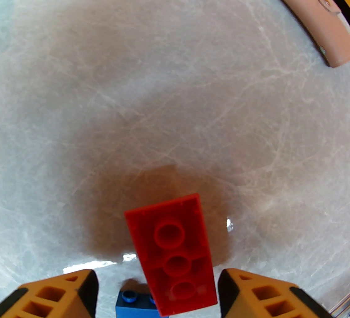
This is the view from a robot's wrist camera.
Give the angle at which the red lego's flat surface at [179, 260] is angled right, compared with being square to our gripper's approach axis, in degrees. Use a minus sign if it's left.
-2
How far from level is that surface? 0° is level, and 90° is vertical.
2 degrees
